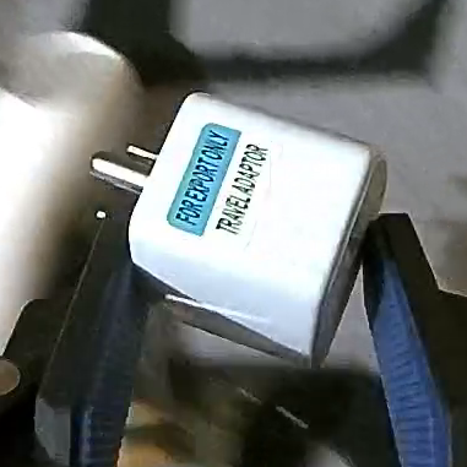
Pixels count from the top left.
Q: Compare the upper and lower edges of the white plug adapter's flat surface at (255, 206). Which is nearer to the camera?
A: lower
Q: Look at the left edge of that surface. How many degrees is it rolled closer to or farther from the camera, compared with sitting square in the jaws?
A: farther by 6°
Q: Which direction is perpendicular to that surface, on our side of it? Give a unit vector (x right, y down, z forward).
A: (-0.12, -0.21, -0.97)
